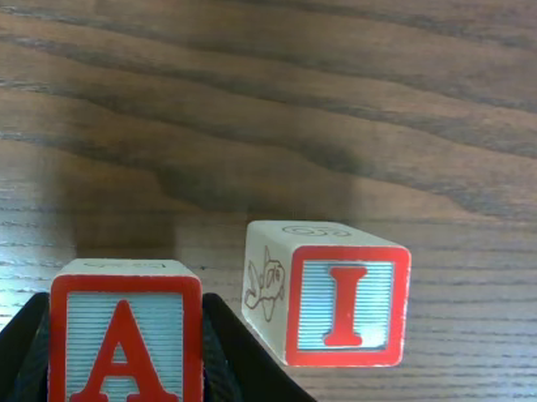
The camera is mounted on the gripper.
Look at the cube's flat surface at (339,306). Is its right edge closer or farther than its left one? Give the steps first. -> Normal (right, down, forward): x=0.38, y=0.14, z=-0.91
Result: farther
